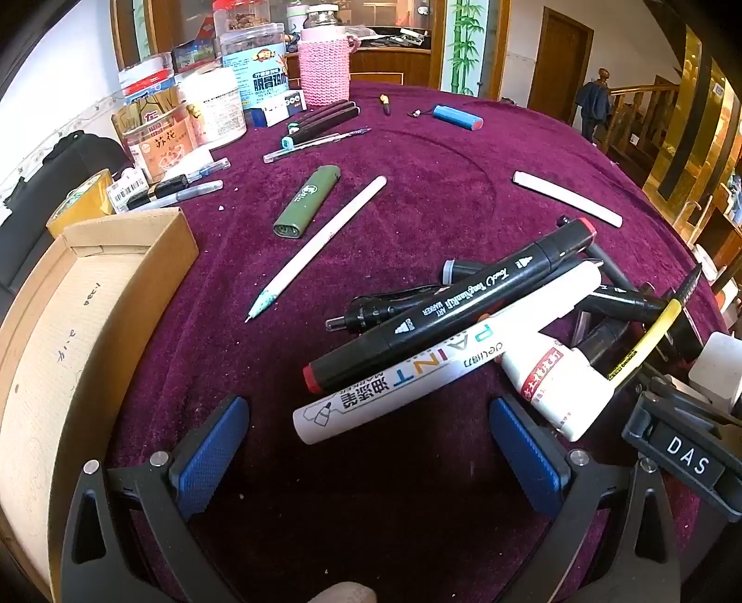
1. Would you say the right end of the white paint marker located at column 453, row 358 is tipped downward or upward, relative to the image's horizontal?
Up.
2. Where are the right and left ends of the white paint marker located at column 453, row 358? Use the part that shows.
column 598, row 267 and column 297, row 432
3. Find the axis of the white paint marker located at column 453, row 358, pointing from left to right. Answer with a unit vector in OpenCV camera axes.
(0.90, -0.44, 0.04)
